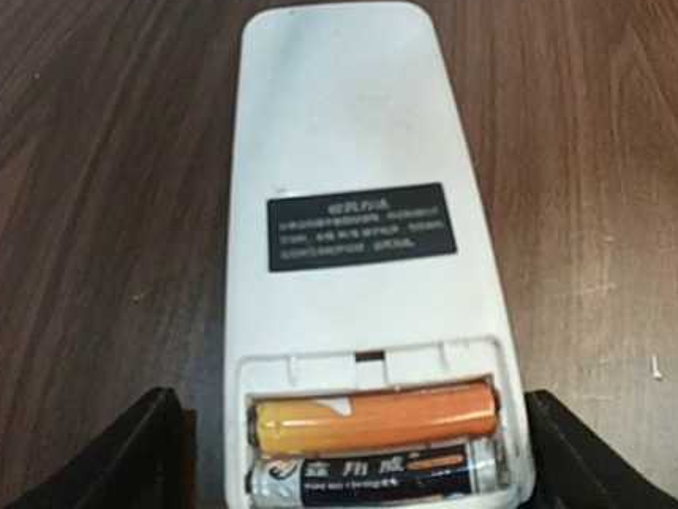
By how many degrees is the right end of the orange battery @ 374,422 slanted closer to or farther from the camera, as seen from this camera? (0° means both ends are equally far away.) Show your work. Ends: right 497,406; left 250,429
Axis, left to right (right, down, forward): [1.00, -0.08, -0.01]
Result: 2° farther
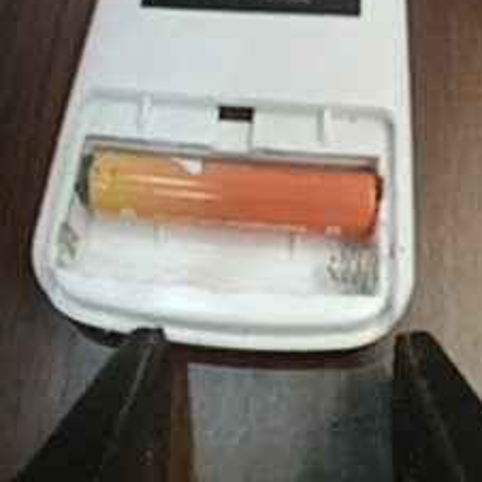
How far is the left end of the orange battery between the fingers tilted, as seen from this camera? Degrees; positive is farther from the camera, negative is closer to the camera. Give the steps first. Ends: left 85,177; right 377,206
Axis, right to left (right, down, forward): [-0.99, -0.10, 0.07]
Result: 6
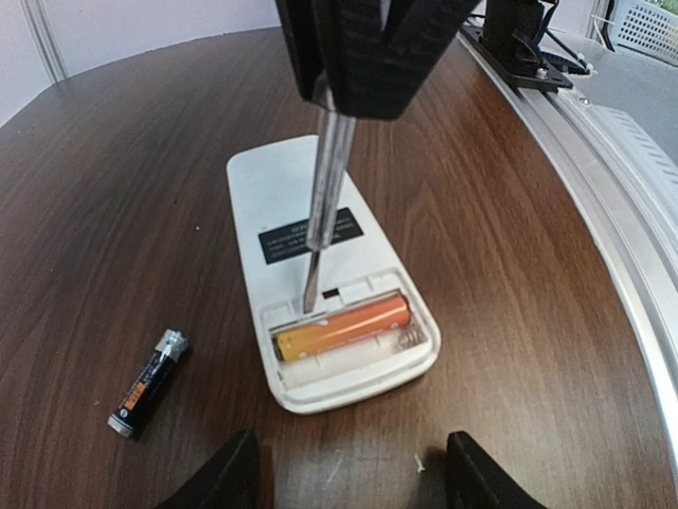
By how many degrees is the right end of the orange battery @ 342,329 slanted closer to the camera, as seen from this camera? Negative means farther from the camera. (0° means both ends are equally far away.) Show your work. Ends: right 408,306; left 275,352
Axis, left to right (right, down, forward): [0.94, -0.28, 0.21]
Result: -9
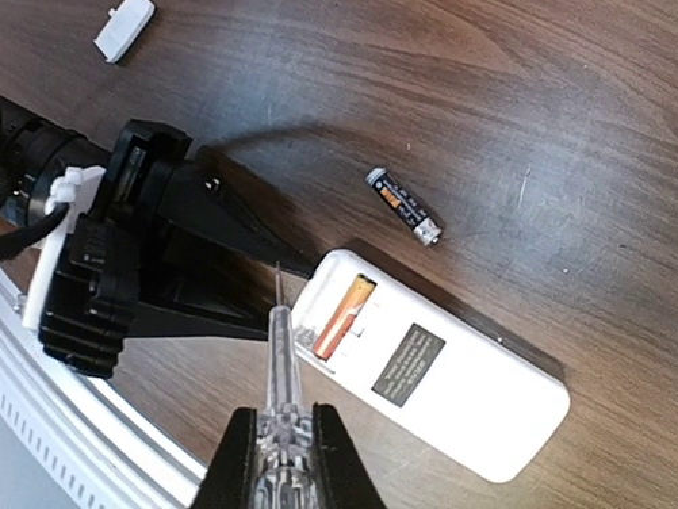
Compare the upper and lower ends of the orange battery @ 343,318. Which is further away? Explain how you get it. Ends: lower 318,357; upper 367,278
Axis, upper to lower (right, down, forward): [-0.49, 0.86, 0.16]
Result: lower
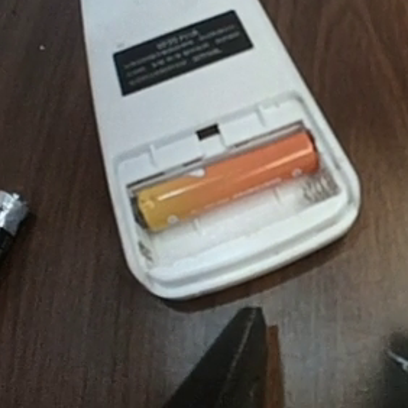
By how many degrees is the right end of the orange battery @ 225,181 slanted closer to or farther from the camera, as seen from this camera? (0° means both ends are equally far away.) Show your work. Ends: right 314,146; left 136,215
Axis, left to right (right, down, forward): [0.93, -0.37, 0.02]
Result: 5° farther
